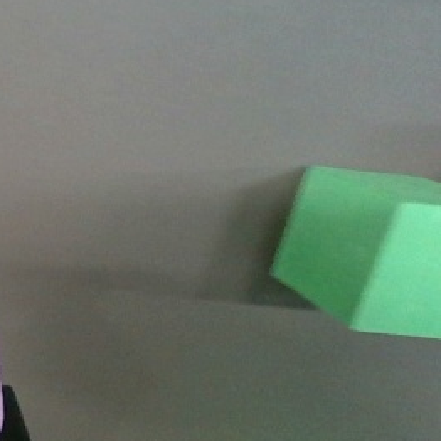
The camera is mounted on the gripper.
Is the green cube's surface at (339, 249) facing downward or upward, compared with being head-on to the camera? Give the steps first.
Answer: Normal (right, down, forward): [-0.83, -0.15, -0.53]
Result: Upward.
